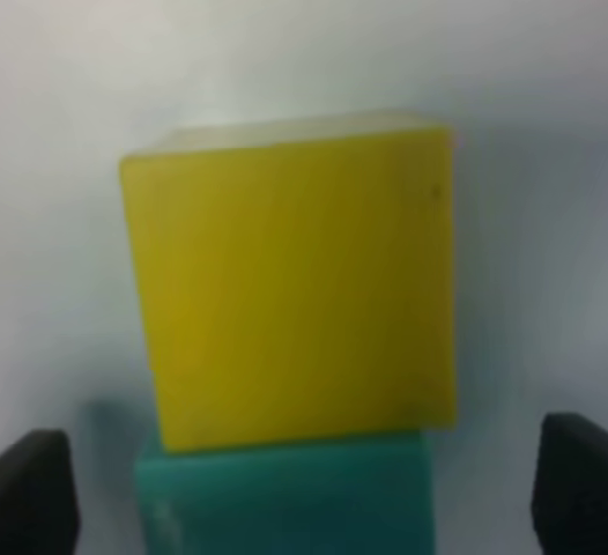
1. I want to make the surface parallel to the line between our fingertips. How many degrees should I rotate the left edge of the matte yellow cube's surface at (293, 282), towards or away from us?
turn it 2 degrees away from us
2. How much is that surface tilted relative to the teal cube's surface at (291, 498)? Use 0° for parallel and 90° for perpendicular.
3 degrees
